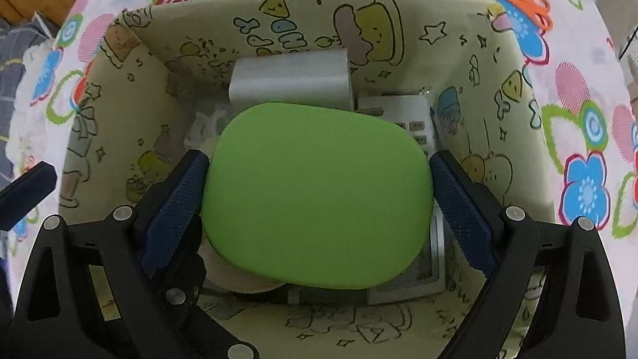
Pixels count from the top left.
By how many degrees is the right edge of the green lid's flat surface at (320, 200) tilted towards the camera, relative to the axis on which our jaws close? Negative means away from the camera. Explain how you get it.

Normal (right, down, forward): [0.03, -0.14, -0.99]
Line between the fingertips: [1.00, 0.00, 0.00]
Result: -1

